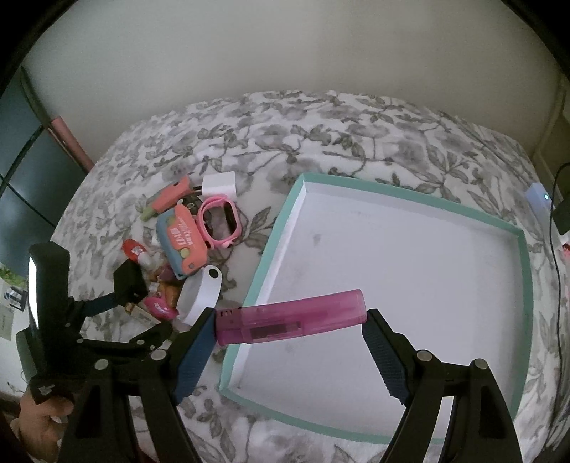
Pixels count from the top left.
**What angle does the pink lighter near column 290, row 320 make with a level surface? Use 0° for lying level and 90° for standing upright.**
11 degrees

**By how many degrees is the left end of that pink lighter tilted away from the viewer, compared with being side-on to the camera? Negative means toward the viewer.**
-3

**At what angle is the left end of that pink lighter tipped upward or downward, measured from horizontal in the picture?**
downward by 10 degrees

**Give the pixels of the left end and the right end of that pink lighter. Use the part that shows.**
column 215, row 330 and column 365, row 304

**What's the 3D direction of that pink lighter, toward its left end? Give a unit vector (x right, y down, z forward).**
x=-0.99, y=0.14, z=-0.09

